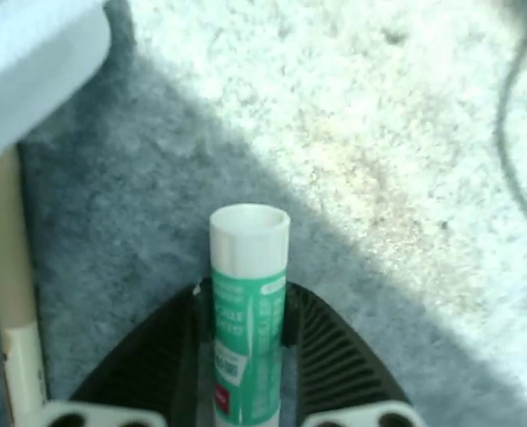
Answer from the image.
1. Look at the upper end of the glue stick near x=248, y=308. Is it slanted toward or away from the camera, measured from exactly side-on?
Toward
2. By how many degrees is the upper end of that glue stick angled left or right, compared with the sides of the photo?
1 degree right
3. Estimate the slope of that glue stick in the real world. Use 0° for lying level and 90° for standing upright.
0 degrees
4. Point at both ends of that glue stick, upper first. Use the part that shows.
x=250, y=204 and x=246, y=426
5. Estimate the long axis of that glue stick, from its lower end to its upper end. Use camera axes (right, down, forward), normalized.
[0.03, -0.95, -0.30]
